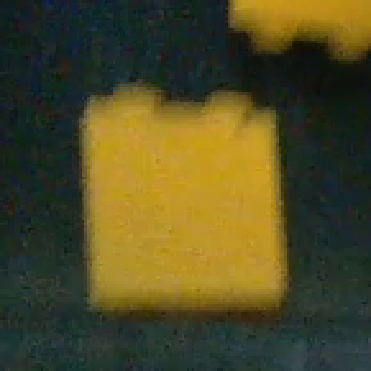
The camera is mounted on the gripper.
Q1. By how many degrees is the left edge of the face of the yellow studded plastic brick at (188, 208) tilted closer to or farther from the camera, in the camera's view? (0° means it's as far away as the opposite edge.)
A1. 2° farther from the camera

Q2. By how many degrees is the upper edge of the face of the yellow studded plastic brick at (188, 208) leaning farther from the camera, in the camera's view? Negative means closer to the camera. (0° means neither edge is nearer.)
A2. 21

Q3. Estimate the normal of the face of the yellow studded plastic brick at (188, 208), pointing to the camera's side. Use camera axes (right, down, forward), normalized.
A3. x=-0.03, y=-0.38, z=-0.93

